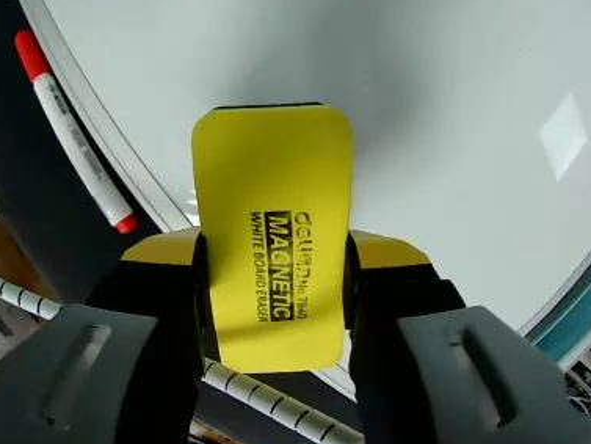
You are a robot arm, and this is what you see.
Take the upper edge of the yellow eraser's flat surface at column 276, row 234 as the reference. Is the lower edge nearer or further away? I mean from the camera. further away
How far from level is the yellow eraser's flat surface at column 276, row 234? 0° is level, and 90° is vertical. 1 degree
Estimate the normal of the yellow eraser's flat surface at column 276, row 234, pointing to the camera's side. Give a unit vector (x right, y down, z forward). (0.06, 0.37, -0.93)
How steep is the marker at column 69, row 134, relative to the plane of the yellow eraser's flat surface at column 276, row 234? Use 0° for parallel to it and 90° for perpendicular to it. 1 degree
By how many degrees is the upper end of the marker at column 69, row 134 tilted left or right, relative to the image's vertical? 29 degrees left
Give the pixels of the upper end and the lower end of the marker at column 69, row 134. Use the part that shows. column 21, row 31 and column 131, row 230
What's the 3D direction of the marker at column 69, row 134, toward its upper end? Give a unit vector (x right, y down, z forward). (-0.57, -0.75, -0.32)
